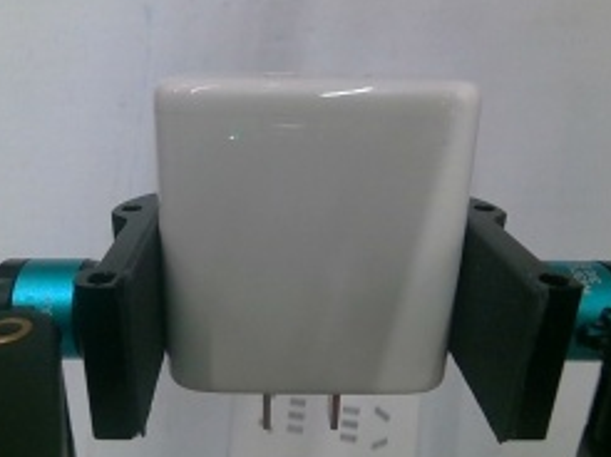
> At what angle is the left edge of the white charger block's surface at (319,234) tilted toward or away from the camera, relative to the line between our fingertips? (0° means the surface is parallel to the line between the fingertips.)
2° away
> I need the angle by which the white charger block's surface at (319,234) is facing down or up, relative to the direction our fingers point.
1° down
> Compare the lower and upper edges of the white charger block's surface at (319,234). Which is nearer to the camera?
upper
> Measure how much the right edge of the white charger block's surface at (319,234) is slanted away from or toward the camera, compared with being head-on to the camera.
5° away
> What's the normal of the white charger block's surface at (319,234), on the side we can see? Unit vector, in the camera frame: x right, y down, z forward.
x=0.06, y=0.32, z=-0.95
